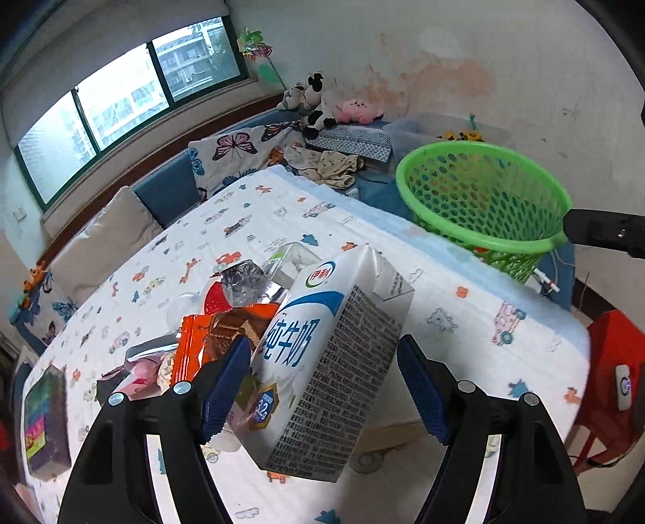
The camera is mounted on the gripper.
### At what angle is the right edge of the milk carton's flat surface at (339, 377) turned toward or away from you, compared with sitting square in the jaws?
Away by 32 degrees

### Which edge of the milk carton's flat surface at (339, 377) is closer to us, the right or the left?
Left

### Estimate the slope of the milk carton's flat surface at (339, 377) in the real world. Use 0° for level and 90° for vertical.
56 degrees

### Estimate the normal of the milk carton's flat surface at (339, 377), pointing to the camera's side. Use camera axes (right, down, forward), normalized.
(0.54, -0.19, -0.82)

